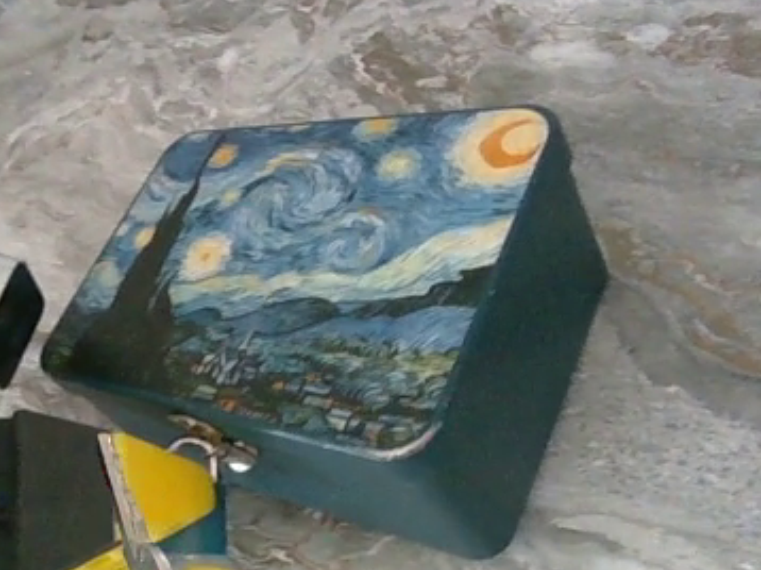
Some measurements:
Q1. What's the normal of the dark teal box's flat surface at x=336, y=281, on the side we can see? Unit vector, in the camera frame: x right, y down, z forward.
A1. x=-0.42, y=-0.53, z=-0.74

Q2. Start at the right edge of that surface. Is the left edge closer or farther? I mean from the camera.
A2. Farther.

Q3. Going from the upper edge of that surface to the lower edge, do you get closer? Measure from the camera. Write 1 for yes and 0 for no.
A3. 1

